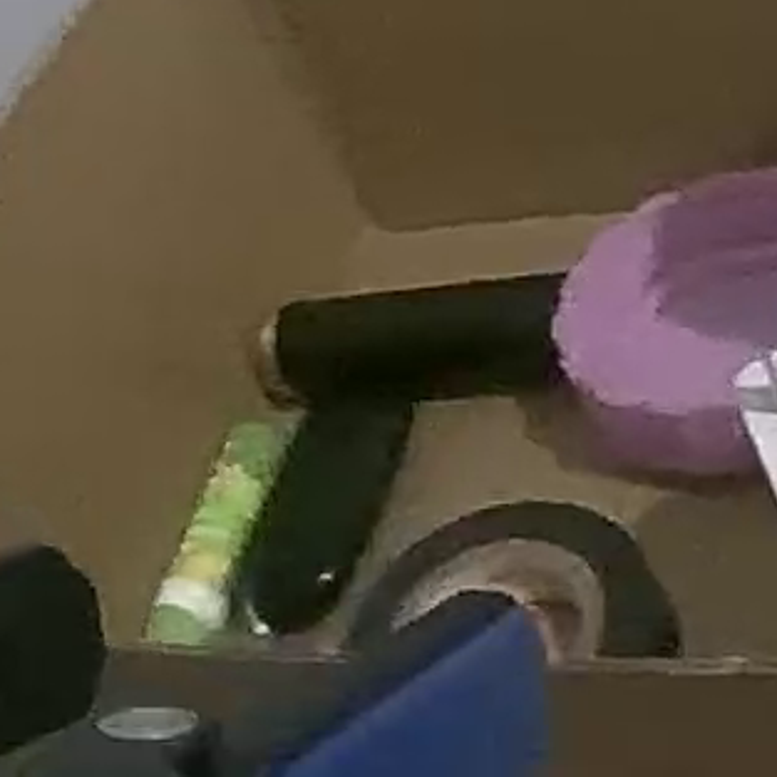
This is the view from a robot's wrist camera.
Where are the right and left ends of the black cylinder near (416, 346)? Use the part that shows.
(573, 327) and (259, 364)
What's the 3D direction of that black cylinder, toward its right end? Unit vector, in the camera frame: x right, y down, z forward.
[0.90, -0.10, -0.41]
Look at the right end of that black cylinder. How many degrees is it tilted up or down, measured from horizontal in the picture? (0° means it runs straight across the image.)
7° up.
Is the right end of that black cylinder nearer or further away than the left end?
Nearer.
